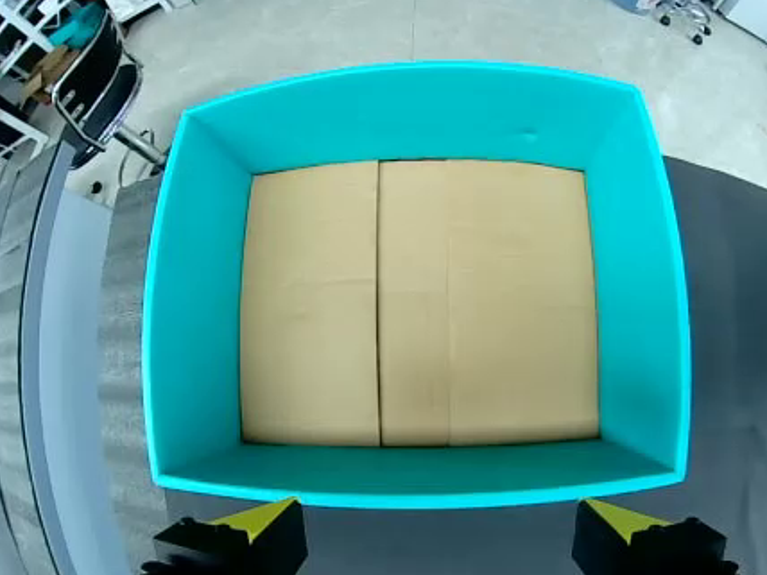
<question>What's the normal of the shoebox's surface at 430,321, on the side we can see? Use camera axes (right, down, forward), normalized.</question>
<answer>[-0.13, -0.20, -0.97]</answer>
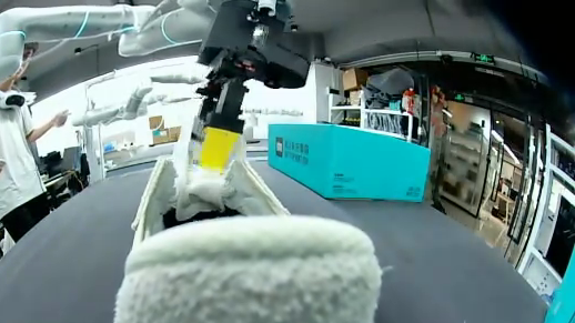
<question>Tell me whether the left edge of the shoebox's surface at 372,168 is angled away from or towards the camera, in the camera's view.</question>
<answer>towards the camera</answer>
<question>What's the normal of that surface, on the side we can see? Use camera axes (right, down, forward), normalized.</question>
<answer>[0.36, 0.16, -0.92]</answer>
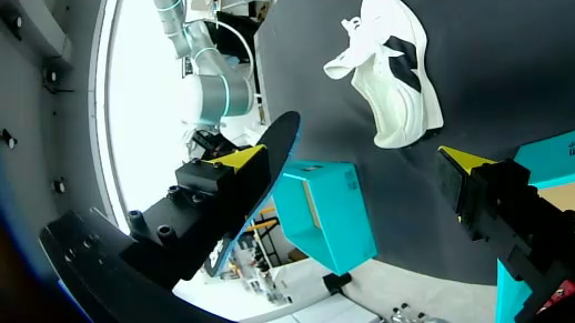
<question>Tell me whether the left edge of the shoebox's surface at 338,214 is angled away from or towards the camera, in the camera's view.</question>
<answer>towards the camera</answer>
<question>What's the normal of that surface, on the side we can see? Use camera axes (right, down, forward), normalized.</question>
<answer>[0.39, 0.02, -0.92]</answer>
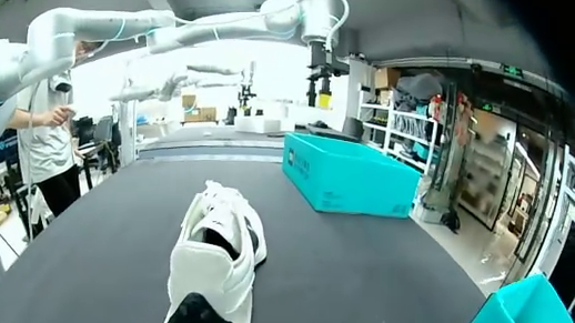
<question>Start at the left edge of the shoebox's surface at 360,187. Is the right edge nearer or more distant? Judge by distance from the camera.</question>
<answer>more distant</answer>
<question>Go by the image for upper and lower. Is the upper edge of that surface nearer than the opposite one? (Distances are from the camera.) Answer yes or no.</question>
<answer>yes</answer>
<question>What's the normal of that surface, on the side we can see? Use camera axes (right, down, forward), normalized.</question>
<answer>[0.23, 0.24, -0.94]</answer>
